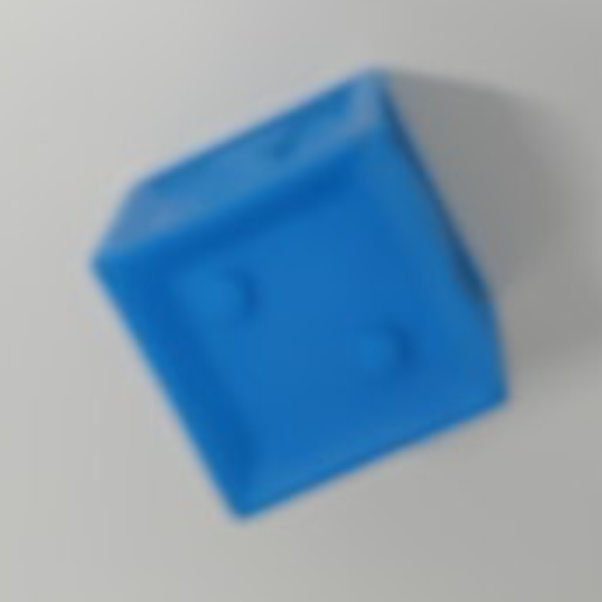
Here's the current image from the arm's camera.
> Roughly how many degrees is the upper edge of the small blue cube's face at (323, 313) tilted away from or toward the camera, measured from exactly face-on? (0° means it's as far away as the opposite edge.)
14 degrees toward
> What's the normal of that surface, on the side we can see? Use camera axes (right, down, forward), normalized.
[-0.07, 0.24, -0.97]
